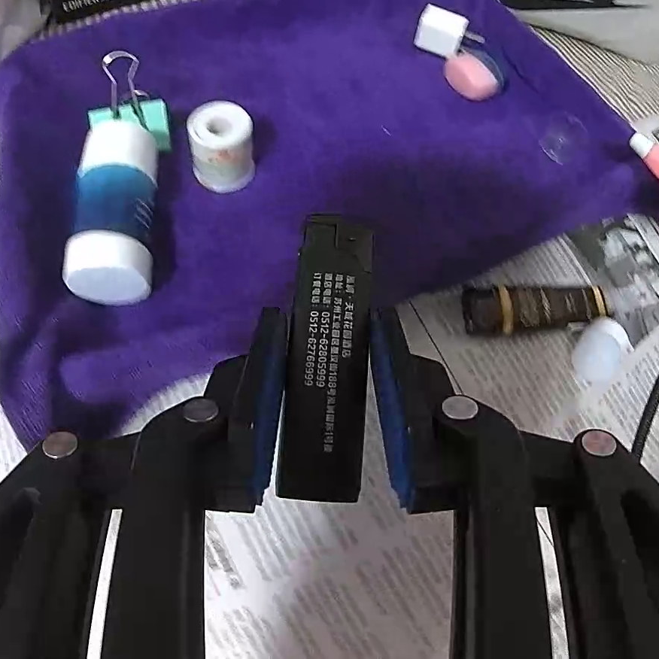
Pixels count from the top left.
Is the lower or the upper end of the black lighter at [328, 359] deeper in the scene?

the upper end

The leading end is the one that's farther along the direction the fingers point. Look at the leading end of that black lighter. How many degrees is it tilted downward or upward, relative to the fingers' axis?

upward by 40°

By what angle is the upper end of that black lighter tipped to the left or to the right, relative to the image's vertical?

to the right by 4°

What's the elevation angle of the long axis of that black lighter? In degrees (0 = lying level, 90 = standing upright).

1°

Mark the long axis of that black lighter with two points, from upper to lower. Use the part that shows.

[337, 215] and [319, 502]

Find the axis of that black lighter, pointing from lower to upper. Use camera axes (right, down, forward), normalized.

(0.06, -0.94, 0.33)

